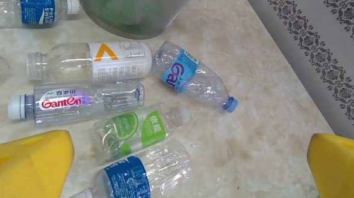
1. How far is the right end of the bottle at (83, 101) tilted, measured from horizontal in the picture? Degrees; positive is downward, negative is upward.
-8
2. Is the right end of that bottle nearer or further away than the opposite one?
Further away.
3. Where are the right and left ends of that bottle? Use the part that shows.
(144, 93) and (8, 112)
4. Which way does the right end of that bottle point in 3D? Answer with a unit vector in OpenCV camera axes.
[0.84, -0.14, 0.52]
